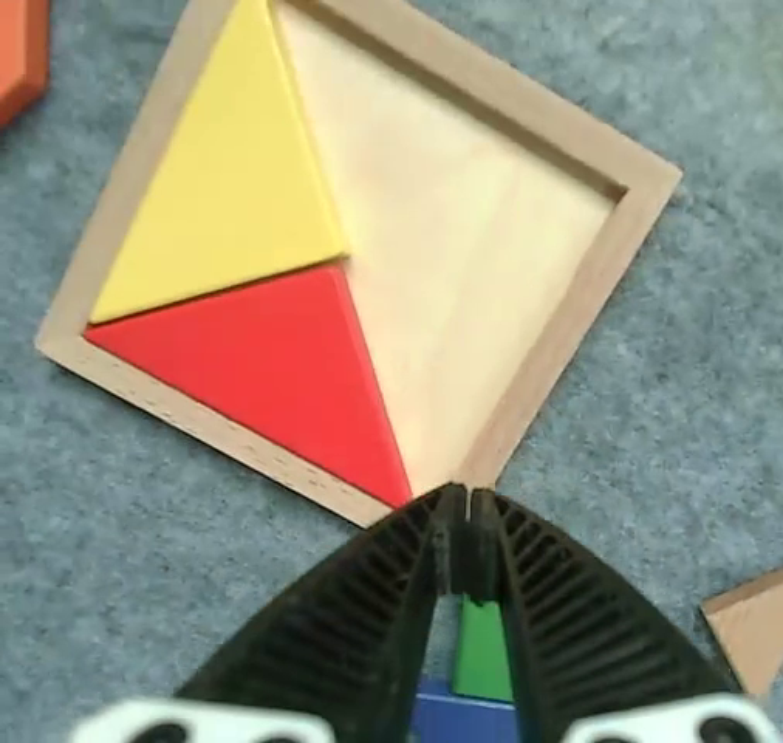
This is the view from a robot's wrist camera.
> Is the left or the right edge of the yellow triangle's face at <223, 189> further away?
Left
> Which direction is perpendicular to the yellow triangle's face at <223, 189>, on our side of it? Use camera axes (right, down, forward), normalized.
[-0.19, 0.16, -0.97]
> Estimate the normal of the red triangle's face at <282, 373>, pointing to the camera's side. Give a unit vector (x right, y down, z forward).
[-0.18, 0.19, -0.97]
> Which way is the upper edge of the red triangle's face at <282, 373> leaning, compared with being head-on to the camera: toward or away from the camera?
Toward
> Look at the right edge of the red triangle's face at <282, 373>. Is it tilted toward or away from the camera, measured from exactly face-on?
Toward
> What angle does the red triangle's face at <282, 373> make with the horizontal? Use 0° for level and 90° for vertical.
1 degree
